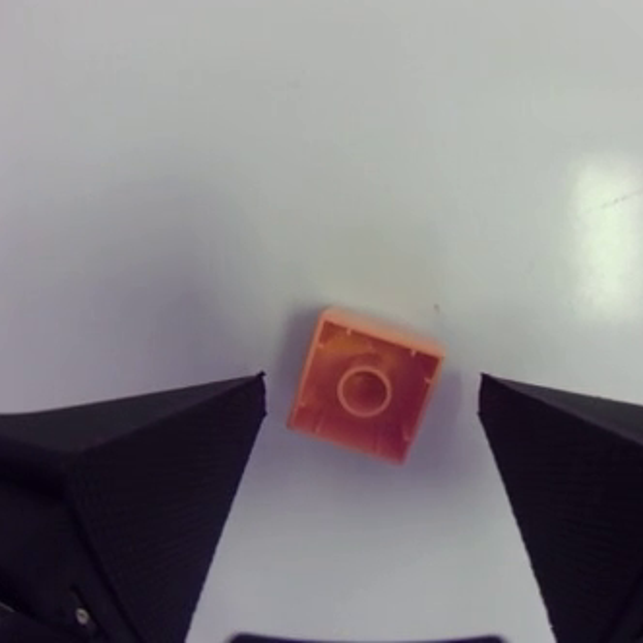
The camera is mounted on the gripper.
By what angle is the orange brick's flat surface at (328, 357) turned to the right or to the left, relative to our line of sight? 12° left
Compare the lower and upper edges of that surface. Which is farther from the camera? lower
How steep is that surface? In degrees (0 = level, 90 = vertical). 2°
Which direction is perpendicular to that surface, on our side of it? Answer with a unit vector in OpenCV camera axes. (-0.23, 0.14, -0.96)
